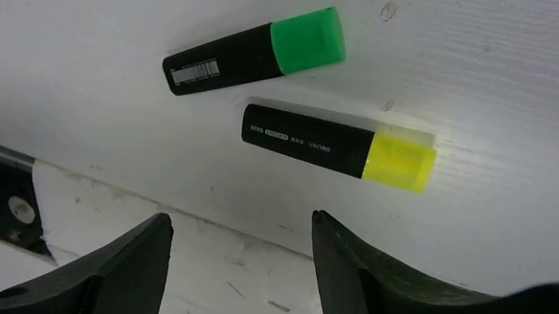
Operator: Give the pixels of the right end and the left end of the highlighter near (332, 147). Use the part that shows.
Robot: (429, 176) and (242, 120)
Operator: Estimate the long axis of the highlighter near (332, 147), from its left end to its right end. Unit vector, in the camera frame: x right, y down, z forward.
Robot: x=0.93, y=0.30, z=-0.24
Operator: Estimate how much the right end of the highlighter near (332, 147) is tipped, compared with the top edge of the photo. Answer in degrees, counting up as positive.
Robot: -17
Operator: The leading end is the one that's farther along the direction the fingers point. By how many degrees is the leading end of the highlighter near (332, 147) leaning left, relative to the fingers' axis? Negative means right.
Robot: 65
